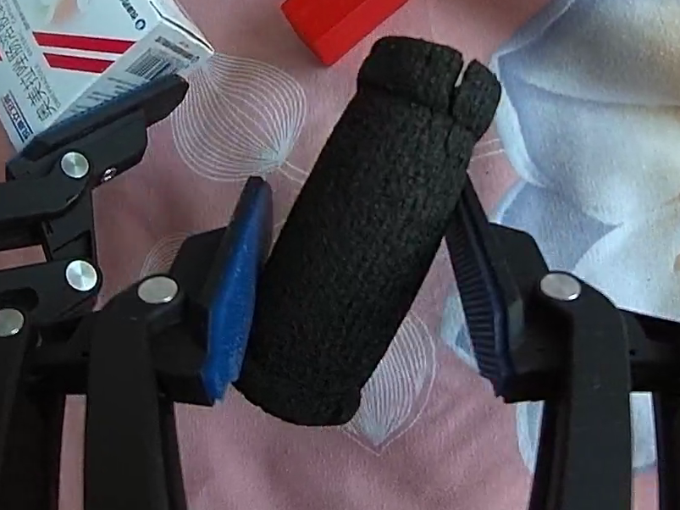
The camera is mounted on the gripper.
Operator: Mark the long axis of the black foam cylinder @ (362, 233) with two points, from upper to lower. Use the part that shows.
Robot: (446, 45) and (271, 415)
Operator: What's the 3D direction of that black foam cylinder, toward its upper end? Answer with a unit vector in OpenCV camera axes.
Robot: [0.42, -0.90, -0.05]
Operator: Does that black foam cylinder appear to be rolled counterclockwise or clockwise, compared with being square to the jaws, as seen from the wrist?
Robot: Clockwise.
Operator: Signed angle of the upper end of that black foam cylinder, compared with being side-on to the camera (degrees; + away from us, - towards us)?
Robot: 0
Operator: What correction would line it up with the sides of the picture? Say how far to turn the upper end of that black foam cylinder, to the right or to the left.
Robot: Turn it to the left by 25°.
